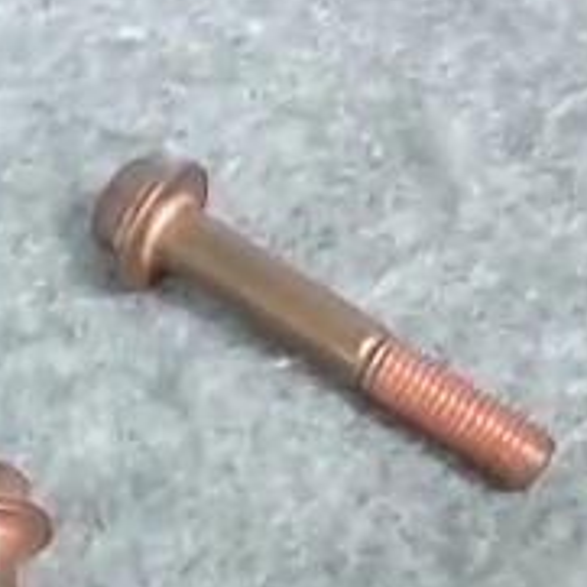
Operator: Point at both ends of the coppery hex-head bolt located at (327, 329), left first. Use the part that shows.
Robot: (105, 186) and (543, 469)
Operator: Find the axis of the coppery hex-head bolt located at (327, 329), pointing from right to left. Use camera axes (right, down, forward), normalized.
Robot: (-0.80, -0.50, 0.35)
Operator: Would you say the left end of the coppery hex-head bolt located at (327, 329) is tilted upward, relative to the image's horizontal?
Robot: Yes.
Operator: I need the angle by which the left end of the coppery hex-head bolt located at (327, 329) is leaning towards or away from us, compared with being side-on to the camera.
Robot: 19 degrees away.
